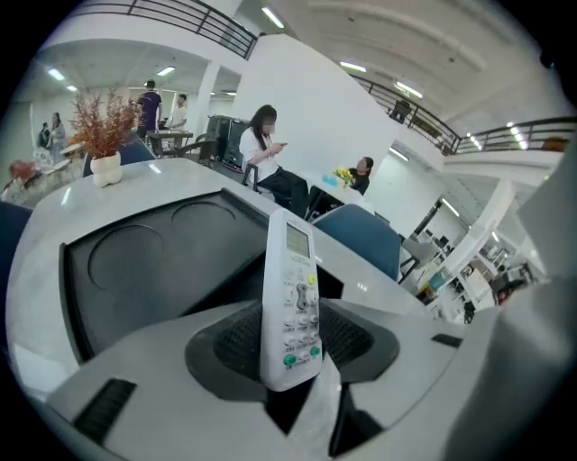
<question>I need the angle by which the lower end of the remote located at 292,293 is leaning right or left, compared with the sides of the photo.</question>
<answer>0°.</answer>
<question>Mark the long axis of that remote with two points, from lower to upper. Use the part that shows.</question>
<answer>292,390 and 291,209</answer>
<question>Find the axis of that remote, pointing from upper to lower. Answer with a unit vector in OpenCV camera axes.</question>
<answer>[-0.01, 0.88, -0.47]</answer>
